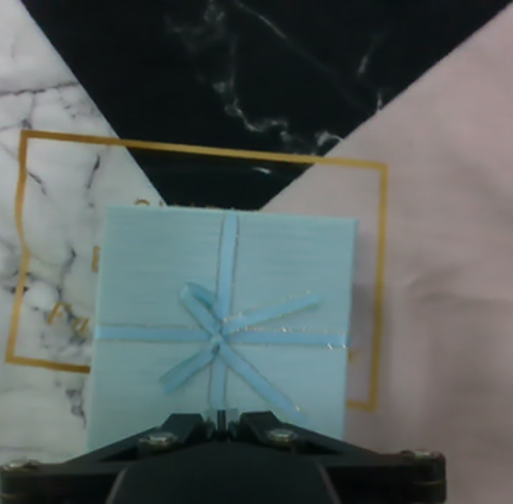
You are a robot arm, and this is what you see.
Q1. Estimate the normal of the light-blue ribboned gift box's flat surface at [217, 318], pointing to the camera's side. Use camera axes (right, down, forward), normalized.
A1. [0.02, -0.04, -1.00]

